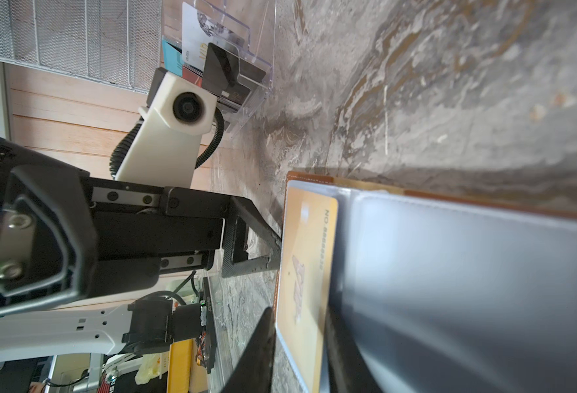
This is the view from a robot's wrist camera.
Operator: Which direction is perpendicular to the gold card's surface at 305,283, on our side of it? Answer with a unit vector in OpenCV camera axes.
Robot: [-0.88, -0.07, -0.46]
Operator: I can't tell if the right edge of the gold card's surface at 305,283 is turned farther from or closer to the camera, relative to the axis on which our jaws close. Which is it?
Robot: closer
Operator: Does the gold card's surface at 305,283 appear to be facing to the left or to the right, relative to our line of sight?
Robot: left
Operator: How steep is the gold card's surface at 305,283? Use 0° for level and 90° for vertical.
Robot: 2 deg
